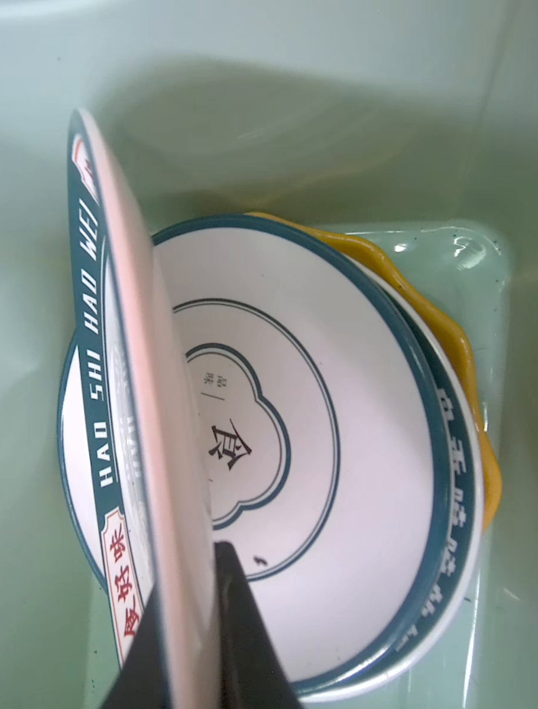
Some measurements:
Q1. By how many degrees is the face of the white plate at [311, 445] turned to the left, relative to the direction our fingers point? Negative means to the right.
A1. 30

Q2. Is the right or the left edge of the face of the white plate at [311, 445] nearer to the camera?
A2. the right edge

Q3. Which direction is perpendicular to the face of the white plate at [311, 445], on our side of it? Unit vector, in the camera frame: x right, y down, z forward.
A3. x=-0.28, y=0.00, z=-0.96

